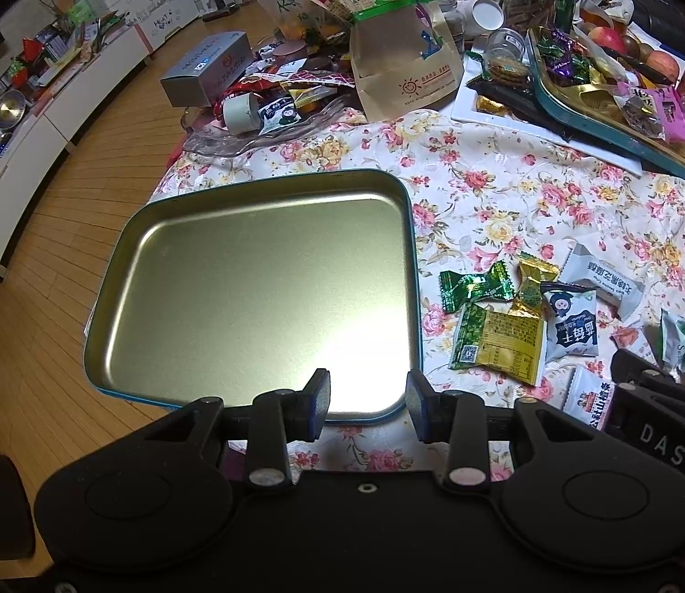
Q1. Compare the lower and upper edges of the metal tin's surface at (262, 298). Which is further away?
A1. The upper edge

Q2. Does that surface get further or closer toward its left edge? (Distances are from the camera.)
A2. Further

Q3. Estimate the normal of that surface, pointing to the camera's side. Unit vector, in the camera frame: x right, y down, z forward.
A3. [-0.17, -0.40, -0.90]

